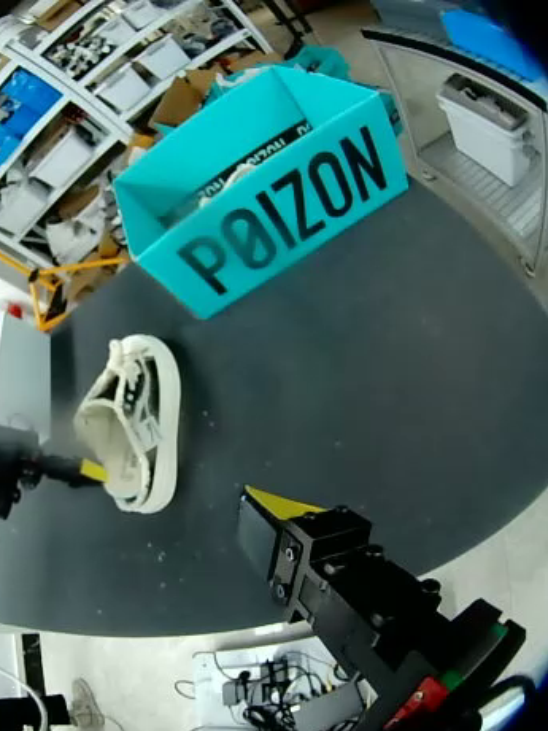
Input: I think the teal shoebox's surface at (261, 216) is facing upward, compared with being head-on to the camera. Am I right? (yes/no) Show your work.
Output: Normal (right, down, forward): x=0.33, y=0.78, z=-0.53
Result: No
